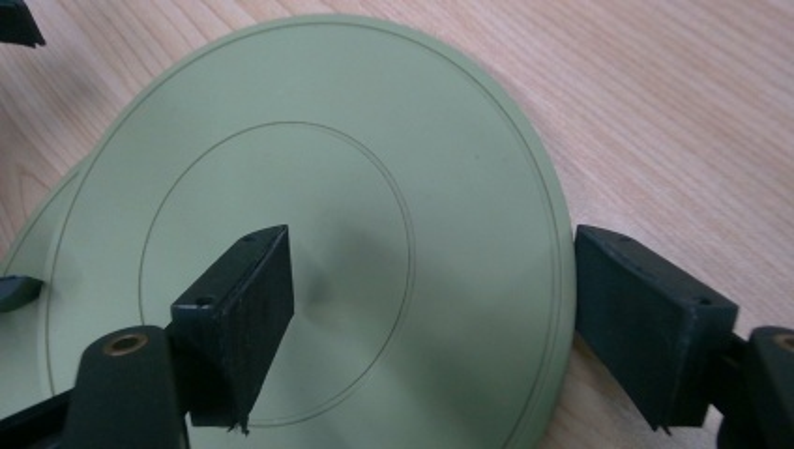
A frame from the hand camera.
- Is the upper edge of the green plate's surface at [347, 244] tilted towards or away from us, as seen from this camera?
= Away from us
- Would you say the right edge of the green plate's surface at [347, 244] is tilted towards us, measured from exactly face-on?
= Yes
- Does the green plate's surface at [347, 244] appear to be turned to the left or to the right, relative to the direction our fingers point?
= To the left
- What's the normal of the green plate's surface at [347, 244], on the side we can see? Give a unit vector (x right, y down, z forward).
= [-0.19, -0.20, -0.96]
